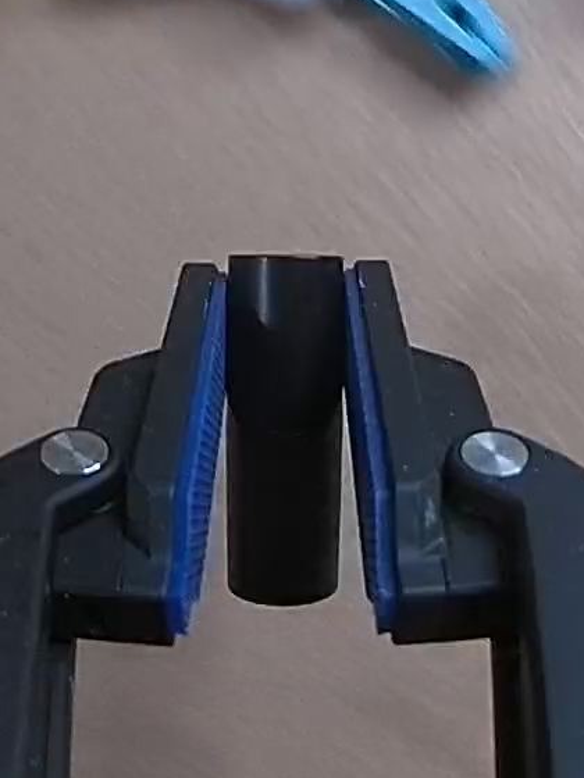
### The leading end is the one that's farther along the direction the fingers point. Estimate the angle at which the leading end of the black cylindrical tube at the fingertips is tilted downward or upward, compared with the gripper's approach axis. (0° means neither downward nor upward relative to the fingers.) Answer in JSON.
{"direction": "up", "degrees": 67}

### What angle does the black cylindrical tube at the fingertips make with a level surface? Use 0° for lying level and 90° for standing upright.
16 degrees

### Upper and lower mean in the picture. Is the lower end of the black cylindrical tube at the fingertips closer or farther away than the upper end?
Farther away

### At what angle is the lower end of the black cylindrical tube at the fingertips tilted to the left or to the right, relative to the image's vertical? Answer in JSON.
{"direction": "left", "degrees": 1}

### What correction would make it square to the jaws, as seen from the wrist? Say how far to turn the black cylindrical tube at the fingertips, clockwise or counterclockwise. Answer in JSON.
{"turn": "CCW", "degrees": 1}

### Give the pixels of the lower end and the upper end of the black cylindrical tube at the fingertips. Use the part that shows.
column 278, row 604 and column 287, row 256

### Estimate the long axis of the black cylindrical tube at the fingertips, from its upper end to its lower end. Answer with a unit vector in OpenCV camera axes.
[-0.02, 0.97, 0.22]

